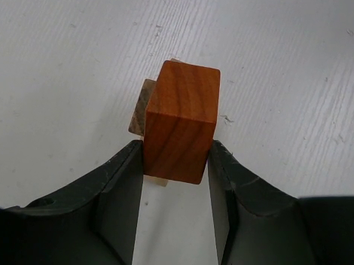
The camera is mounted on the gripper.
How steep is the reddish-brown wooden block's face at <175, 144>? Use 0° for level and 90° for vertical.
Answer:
44 degrees.
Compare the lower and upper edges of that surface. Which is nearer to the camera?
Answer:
Upper.
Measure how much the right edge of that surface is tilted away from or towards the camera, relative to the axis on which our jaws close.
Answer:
7 degrees towards.
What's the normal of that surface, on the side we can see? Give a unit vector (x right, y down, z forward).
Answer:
x=-0.14, y=0.66, z=-0.74
